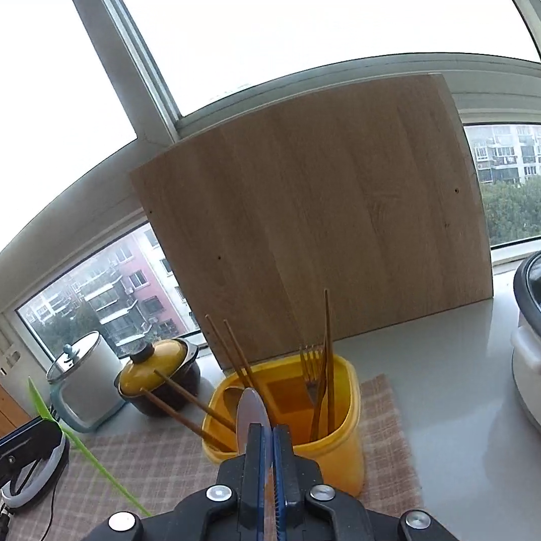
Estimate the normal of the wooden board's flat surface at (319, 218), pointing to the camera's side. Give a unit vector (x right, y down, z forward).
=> x=-0.09, y=0.28, z=-0.96
